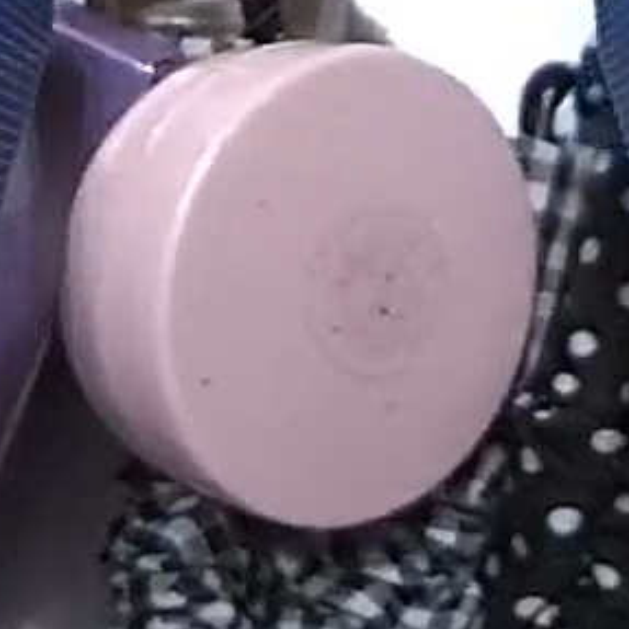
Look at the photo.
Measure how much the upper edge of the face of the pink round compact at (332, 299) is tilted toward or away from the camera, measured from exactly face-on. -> Toward by 6 deg
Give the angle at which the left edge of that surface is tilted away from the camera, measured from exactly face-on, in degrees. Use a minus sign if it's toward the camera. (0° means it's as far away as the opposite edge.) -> -35
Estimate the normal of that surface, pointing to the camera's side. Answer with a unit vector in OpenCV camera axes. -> (0.56, 0.10, -0.82)
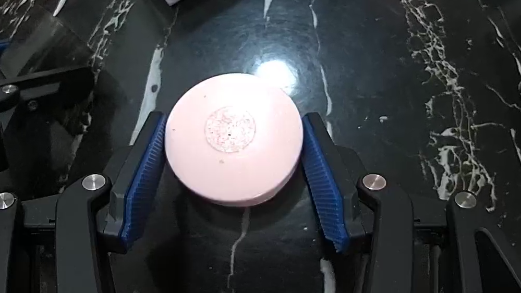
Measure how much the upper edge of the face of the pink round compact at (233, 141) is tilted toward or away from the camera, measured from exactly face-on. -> Away by 18 deg
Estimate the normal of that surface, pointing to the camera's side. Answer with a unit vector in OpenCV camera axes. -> (-0.06, -0.30, -0.95)
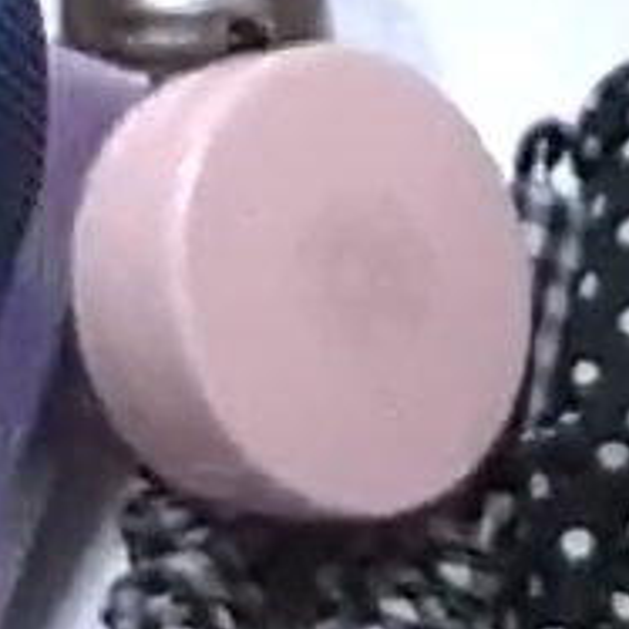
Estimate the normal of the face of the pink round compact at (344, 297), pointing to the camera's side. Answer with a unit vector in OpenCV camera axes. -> (0.60, -0.11, -0.79)
